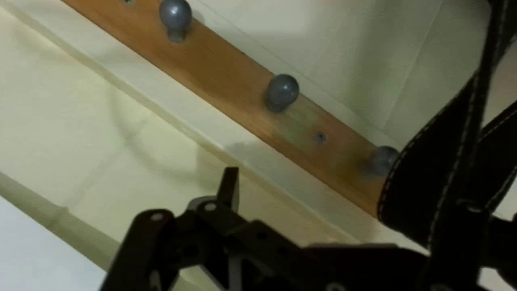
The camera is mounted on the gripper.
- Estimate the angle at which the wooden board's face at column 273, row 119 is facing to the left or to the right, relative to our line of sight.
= To the right by 12 degrees.
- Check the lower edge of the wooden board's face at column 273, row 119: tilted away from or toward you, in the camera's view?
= Toward me.
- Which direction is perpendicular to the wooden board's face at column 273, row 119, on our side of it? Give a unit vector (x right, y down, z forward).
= (0.15, -0.22, -0.96)
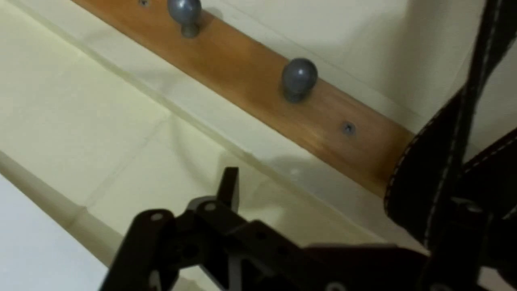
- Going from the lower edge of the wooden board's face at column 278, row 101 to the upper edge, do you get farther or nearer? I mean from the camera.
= Farther.
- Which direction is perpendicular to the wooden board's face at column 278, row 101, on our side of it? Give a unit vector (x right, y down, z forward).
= (-0.05, -0.26, -0.97)
